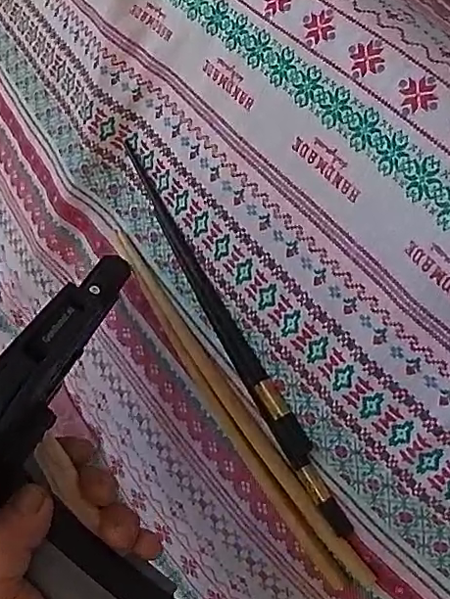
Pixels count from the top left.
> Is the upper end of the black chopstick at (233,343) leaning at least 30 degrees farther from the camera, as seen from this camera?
nope
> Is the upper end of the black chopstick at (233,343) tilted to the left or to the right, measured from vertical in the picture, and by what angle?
30 degrees to the left
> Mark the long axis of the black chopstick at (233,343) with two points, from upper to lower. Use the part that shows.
(126,141) and (351,535)
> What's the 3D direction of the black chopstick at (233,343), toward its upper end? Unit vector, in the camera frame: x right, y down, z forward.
(-0.46, -0.84, 0.27)
